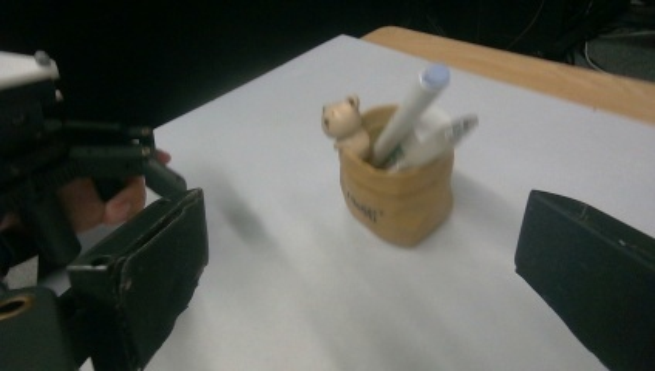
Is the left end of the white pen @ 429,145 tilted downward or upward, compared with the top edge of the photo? down
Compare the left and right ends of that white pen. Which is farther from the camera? left
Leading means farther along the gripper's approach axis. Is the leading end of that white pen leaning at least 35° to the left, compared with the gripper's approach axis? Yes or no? no
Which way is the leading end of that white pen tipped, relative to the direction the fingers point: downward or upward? down
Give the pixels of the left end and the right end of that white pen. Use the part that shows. 385,165 and 478,122
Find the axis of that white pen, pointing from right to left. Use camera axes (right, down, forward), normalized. x=-0.24, y=0.13, z=0.96
